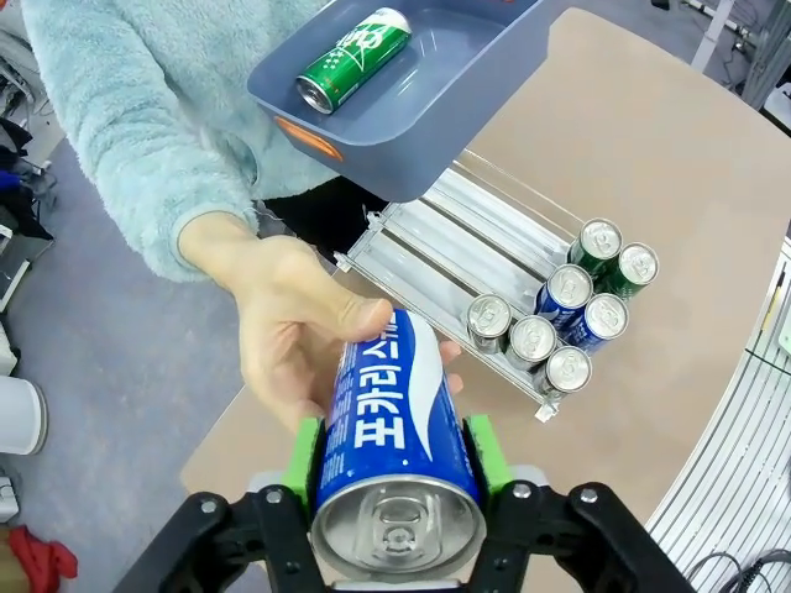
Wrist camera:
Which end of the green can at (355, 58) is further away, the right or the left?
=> the right end
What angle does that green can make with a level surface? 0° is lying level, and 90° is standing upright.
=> 1 degree
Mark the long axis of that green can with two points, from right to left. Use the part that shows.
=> (405, 18) and (306, 101)
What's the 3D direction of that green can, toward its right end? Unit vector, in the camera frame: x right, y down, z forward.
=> x=0.64, y=-0.75, z=0.13
